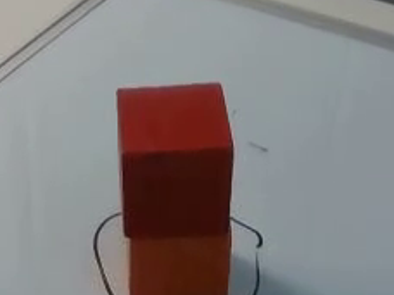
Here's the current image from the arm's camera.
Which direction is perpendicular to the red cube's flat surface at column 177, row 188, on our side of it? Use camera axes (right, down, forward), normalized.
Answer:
[0.04, 0.57, -0.82]
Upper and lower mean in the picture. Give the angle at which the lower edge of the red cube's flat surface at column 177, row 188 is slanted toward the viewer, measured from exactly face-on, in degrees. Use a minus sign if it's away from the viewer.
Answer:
-37
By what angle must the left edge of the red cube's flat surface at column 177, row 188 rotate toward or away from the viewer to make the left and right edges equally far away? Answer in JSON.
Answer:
{"turn": "away", "degrees": 2}
